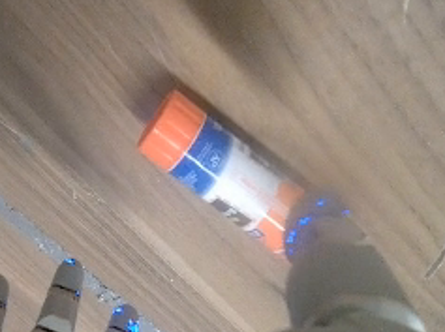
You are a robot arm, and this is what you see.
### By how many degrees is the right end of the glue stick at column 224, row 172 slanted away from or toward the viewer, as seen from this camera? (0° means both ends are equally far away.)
away from the viewer by 18°

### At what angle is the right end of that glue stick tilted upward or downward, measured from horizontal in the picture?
downward by 37°

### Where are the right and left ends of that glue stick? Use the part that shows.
column 301, row 229 and column 152, row 118

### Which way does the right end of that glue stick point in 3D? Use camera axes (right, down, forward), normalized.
x=0.77, y=0.57, z=0.29

